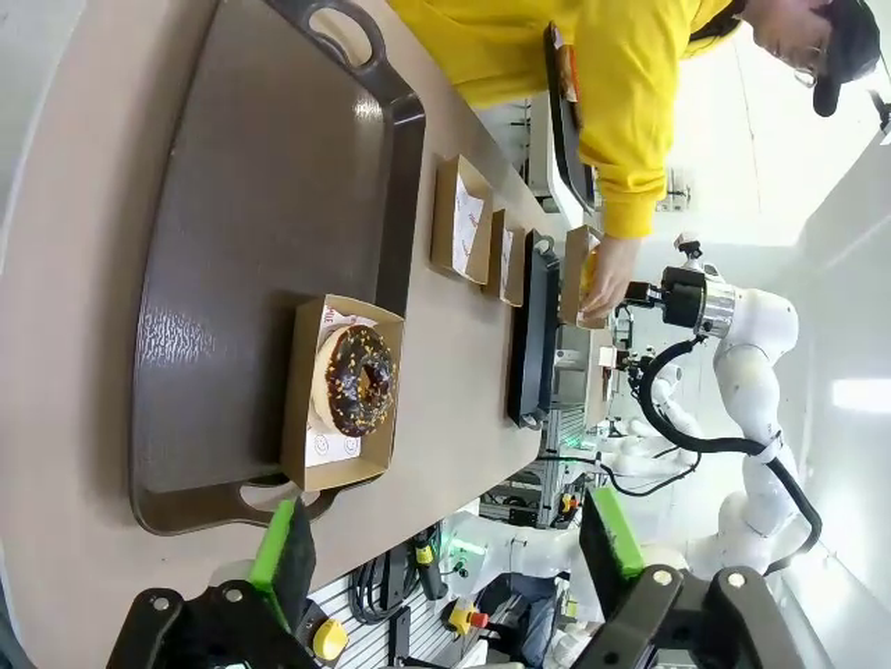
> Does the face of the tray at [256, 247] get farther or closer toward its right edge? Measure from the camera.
Farther
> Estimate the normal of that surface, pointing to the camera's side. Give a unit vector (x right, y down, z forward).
x=0.91, y=0.05, z=-0.41
